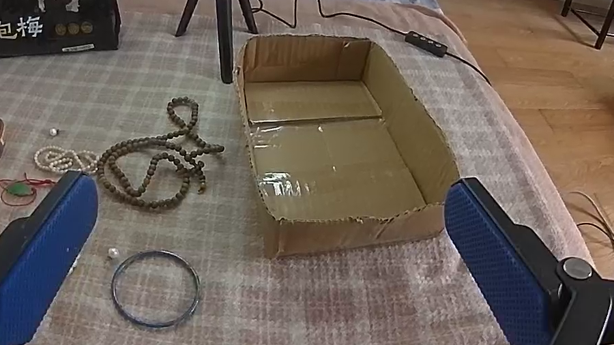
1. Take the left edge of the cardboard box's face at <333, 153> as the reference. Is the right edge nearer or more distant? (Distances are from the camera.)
More distant
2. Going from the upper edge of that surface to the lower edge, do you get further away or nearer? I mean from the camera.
Nearer
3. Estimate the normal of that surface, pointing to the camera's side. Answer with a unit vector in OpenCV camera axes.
[0.12, -0.67, -0.73]
